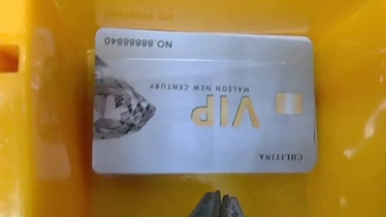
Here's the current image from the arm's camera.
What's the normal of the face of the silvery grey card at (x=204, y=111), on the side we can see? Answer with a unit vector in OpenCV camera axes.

(0.09, -0.09, -0.99)

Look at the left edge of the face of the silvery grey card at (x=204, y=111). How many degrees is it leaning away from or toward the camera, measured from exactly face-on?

toward the camera by 7°

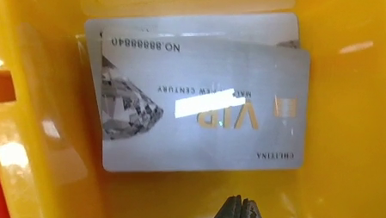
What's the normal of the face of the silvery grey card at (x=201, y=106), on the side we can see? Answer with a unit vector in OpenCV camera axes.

(0.09, 0.05, -0.99)

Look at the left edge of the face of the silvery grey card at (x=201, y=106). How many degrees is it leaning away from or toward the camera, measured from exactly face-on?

toward the camera by 7°

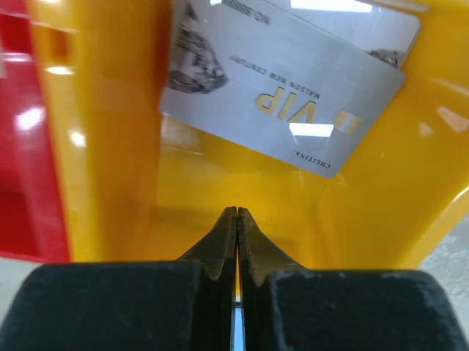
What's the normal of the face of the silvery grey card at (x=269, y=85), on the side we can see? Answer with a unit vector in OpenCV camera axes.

(-0.04, 0.55, -0.83)

